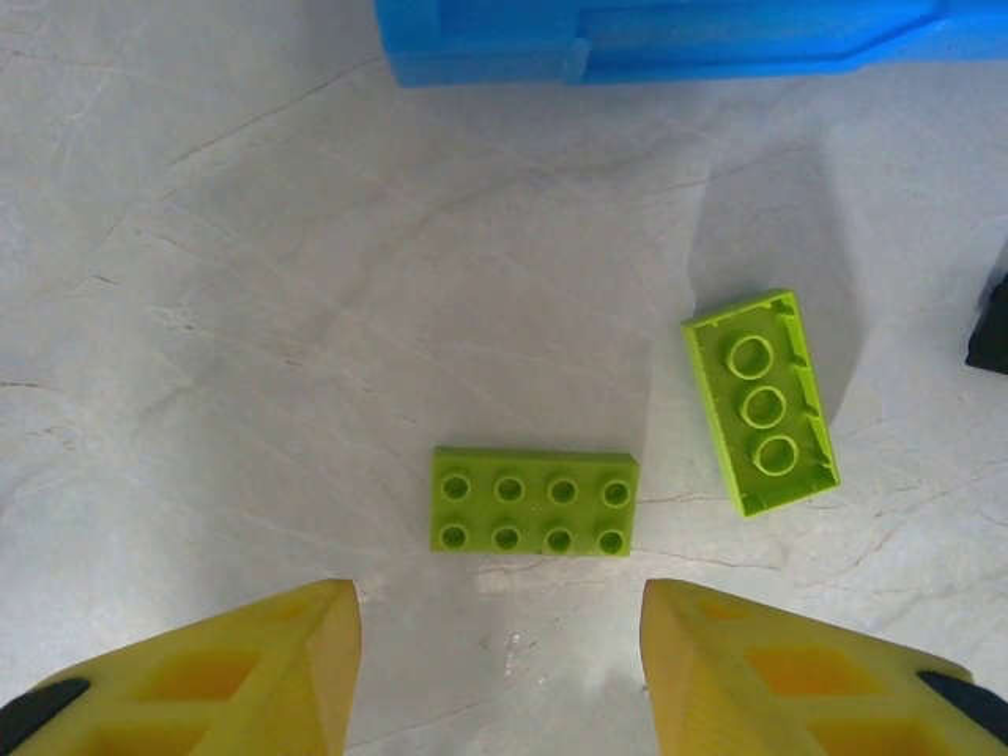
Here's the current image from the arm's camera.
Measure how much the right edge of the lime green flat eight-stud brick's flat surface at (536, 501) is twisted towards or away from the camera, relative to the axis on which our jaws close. Away by 2°.
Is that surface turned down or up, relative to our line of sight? Down.
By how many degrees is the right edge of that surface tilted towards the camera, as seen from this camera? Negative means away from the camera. -6
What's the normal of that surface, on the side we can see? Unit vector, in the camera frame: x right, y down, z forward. (0.05, 0.13, -0.99)
